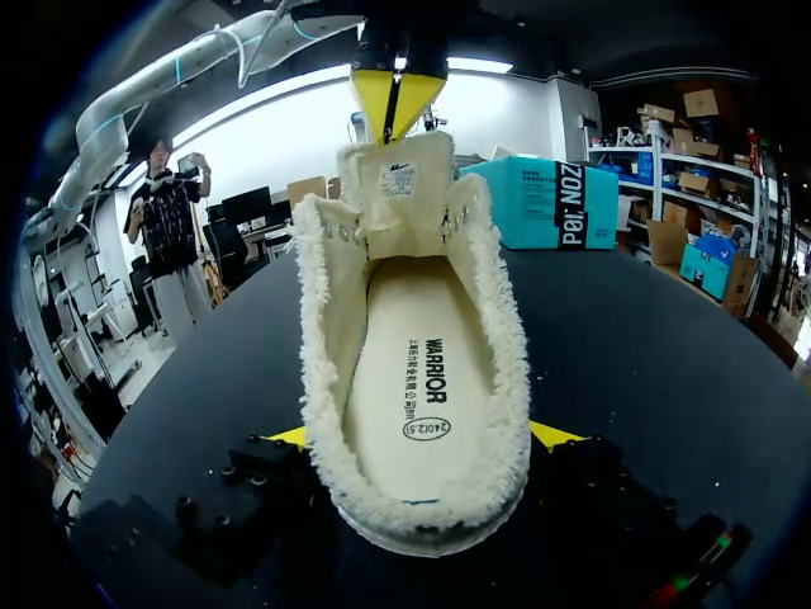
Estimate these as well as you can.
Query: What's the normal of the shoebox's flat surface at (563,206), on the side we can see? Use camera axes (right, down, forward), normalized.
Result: (0.02, 0.44, -0.90)
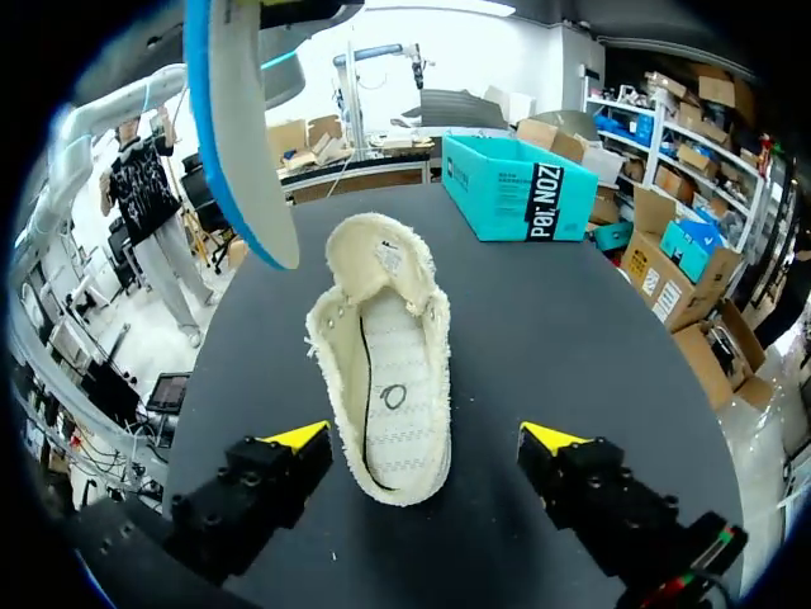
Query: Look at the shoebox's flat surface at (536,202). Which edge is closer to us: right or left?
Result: left
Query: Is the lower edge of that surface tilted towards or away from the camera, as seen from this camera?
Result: away
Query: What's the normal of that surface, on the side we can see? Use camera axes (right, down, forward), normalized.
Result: (0.07, 0.68, -0.73)
